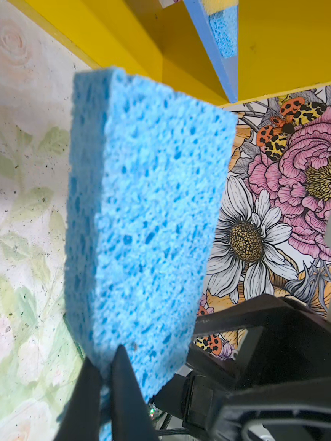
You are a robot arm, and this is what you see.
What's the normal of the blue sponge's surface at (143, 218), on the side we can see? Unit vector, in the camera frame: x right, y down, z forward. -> [0.77, 0.26, -0.59]
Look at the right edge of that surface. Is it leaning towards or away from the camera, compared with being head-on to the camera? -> away from the camera
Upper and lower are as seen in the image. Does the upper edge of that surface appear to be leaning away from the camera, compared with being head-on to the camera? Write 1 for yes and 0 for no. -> 0
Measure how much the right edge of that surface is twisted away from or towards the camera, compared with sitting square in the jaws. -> 38 degrees away from the camera
